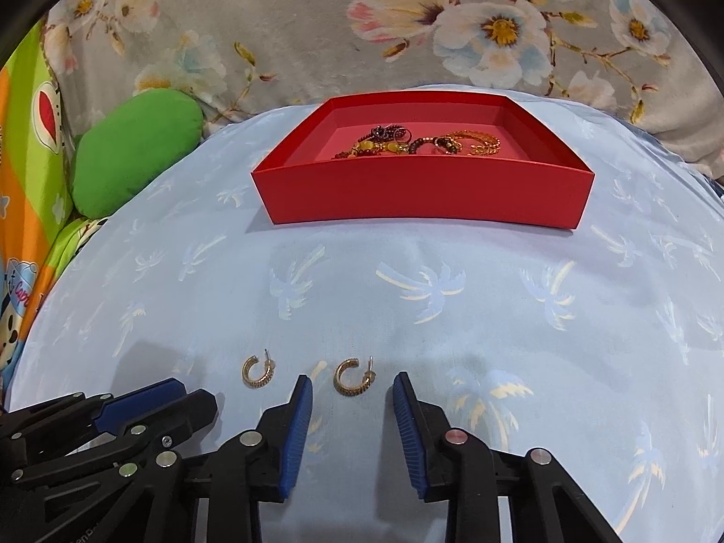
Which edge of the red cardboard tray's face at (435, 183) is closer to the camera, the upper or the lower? upper
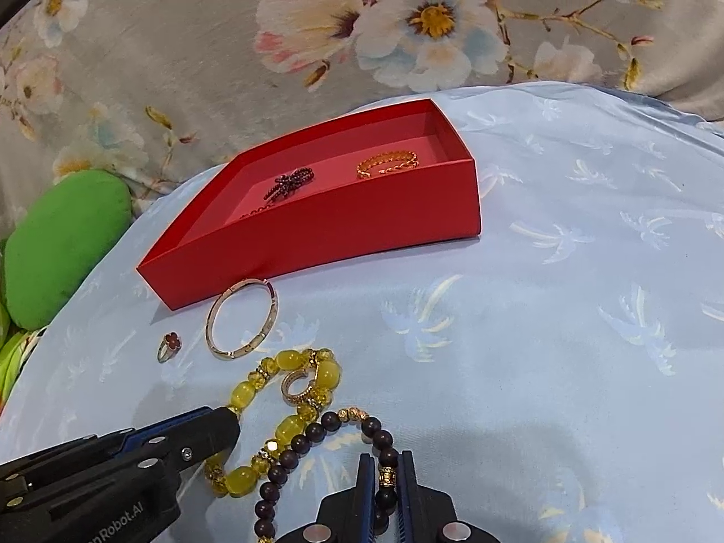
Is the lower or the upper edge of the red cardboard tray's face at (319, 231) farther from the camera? lower
